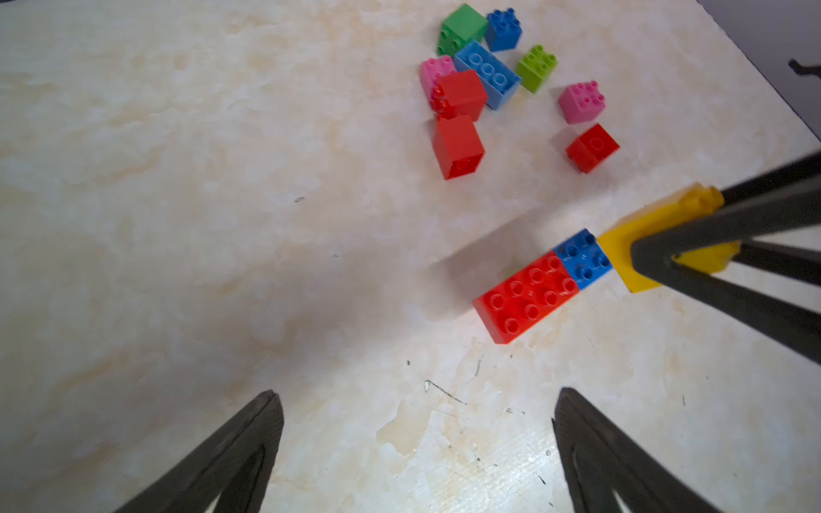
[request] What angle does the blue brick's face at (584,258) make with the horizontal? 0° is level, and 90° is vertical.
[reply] 4°
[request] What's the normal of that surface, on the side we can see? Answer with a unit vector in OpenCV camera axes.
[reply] [0.02, -0.23, -0.97]
